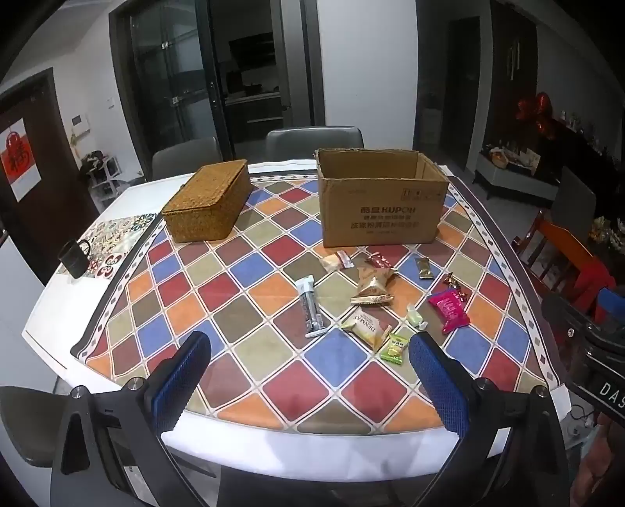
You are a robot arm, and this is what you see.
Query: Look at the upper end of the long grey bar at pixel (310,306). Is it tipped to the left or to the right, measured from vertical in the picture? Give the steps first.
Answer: Ends: upper (302,277); lower (319,335)
Result: Left.
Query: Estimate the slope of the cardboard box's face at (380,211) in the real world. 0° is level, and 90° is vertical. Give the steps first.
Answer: Normal (right, down, forward): [0.01, 0.71, -0.71]
Up: [-0.07, -0.72, -0.69]
Result: 88°.
